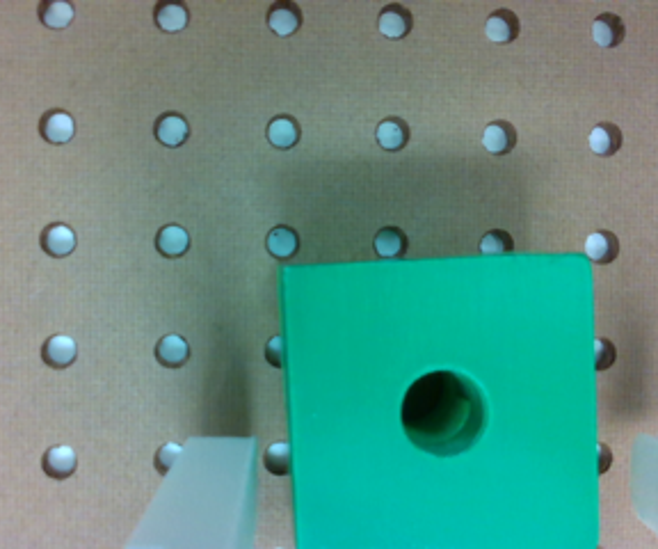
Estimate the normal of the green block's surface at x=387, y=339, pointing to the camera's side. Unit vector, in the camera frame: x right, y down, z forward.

[0.13, 0.05, -0.99]

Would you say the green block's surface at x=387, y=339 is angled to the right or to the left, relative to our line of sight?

right

